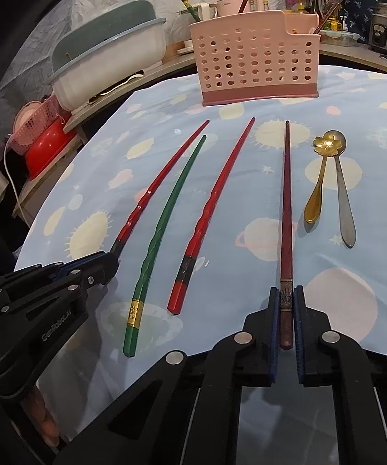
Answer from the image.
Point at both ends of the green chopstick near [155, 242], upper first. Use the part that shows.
[205, 135] and [128, 356]
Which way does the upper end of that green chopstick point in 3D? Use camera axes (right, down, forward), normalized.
x=0.24, y=-0.81, z=0.53
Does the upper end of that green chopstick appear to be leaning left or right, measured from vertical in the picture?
Right.
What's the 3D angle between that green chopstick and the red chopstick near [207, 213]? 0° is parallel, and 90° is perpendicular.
6 degrees.
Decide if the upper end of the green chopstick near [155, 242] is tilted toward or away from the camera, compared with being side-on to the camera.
Away from the camera.
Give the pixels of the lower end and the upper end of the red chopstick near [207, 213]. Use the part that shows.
[172, 314] and [254, 117]
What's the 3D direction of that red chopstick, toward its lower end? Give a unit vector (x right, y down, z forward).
x=-0.33, y=0.81, z=-0.49
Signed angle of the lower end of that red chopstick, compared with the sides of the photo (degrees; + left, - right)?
23
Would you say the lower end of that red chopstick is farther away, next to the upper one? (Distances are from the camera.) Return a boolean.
False
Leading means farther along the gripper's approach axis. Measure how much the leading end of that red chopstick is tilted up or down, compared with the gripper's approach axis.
41 degrees up.
